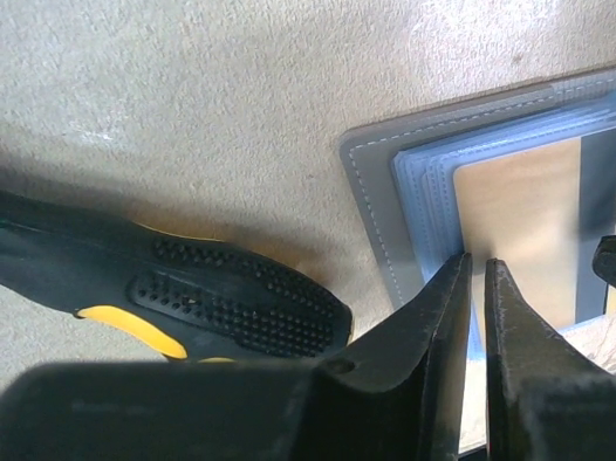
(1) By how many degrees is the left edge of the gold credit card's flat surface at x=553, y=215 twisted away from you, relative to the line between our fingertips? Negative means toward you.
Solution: -17
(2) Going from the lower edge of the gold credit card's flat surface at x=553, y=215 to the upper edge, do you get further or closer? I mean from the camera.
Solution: Closer
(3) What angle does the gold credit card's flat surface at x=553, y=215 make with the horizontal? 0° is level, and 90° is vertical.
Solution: 2°
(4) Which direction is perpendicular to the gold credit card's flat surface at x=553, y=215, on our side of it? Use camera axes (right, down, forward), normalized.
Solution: [0.01, 0.63, -0.78]
